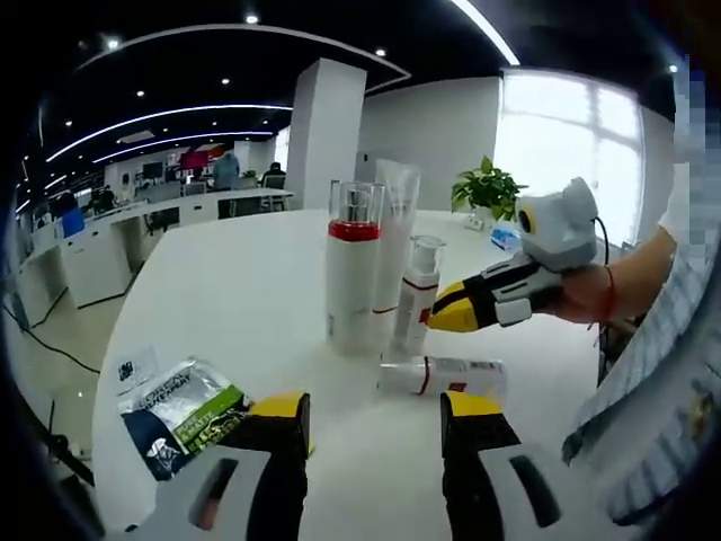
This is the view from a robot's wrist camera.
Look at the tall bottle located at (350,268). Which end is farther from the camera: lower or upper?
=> lower
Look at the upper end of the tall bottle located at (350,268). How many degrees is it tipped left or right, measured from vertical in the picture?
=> right by 4 degrees
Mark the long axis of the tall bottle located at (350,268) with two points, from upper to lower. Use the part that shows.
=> (358,183) and (345,354)
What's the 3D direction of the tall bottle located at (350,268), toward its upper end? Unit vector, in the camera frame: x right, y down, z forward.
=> x=0.08, y=-0.95, z=-0.30
